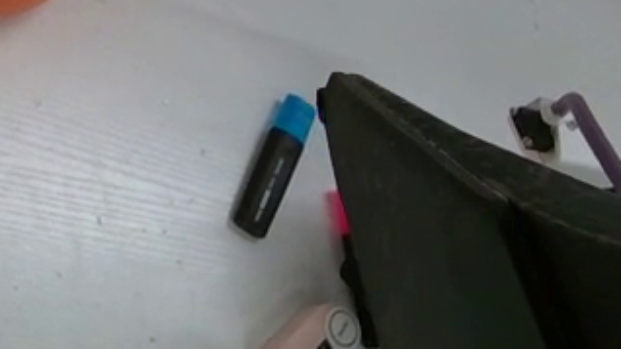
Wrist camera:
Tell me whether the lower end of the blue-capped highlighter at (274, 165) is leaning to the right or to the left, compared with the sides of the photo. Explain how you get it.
Ends: lower (244, 232); upper (303, 98)
Result: To the left
